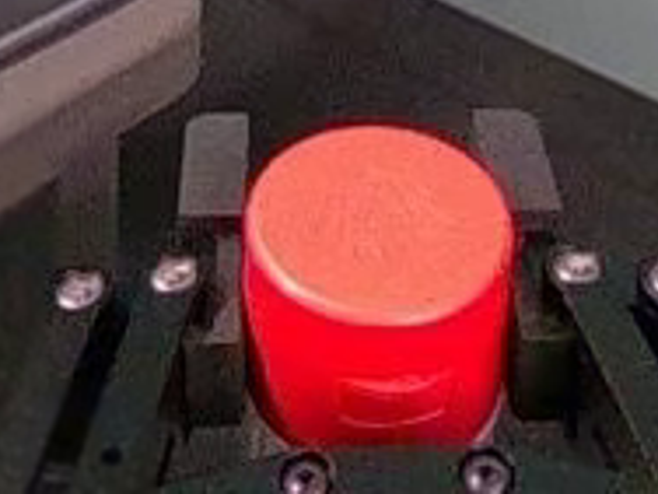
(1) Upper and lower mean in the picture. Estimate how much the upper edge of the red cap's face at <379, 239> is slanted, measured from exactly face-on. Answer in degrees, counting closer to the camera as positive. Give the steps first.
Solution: Normal (right, down, forward): x=0.00, y=-0.75, z=-0.66
Result: -49
